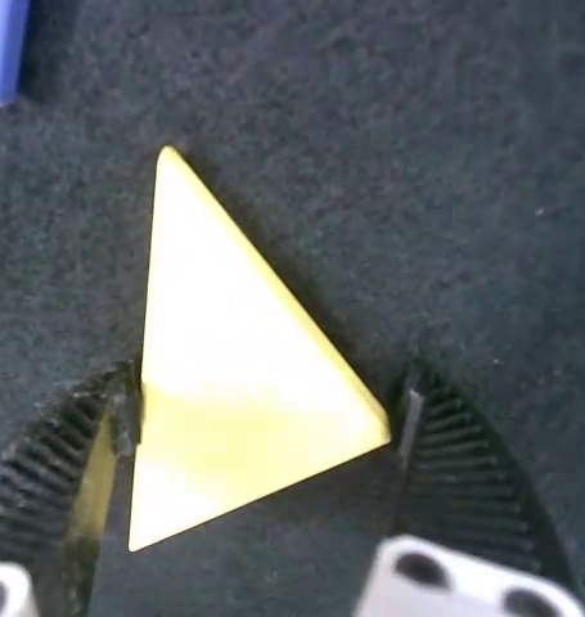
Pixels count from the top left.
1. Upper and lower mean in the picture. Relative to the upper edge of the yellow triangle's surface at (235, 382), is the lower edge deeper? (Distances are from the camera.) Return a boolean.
True
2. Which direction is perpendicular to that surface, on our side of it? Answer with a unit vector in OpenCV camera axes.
(-0.04, 0.48, -0.88)
